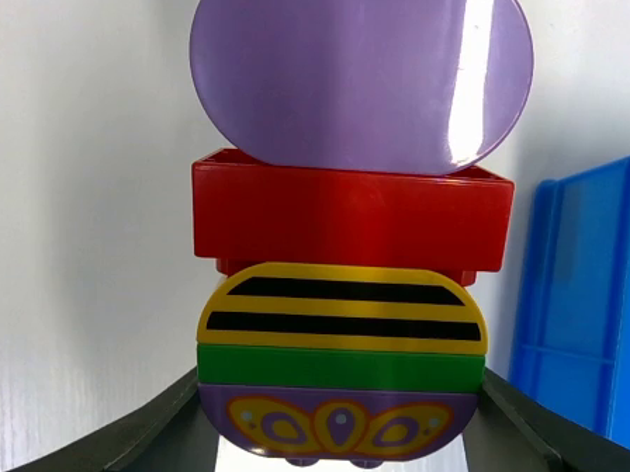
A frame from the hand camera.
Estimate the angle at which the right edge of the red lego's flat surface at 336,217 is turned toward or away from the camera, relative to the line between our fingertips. toward by 1 degree
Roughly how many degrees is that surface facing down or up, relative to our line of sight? down by 7 degrees
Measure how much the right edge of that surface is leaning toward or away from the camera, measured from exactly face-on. toward by 2 degrees
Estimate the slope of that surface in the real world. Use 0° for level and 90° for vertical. 20 degrees
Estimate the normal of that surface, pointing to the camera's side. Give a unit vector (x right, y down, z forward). x=-0.07, y=0.16, z=-0.99
